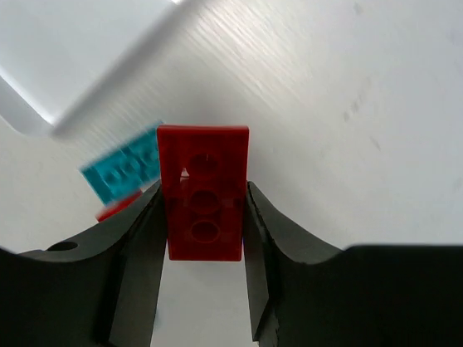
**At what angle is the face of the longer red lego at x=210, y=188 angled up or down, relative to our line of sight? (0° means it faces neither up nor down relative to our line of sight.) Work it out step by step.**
Normal (right, down, forward): (0.09, 0.42, -0.90)
Result: 28 degrees down

